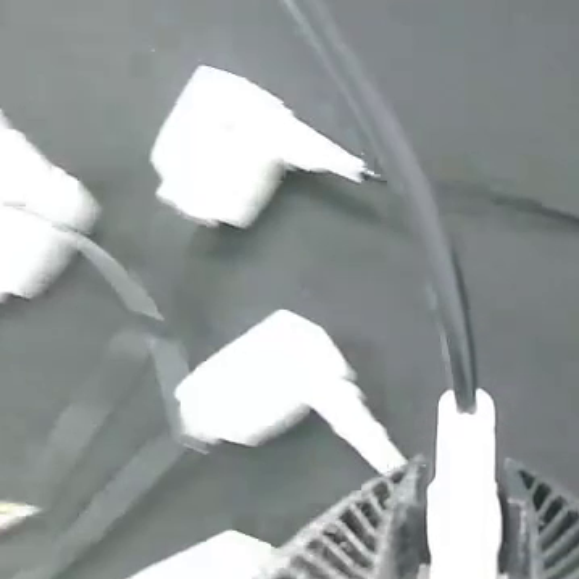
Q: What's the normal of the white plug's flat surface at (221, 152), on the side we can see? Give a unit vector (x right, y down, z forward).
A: [-0.03, 0.13, -0.99]
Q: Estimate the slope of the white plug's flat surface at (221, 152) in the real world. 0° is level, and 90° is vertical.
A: 35°
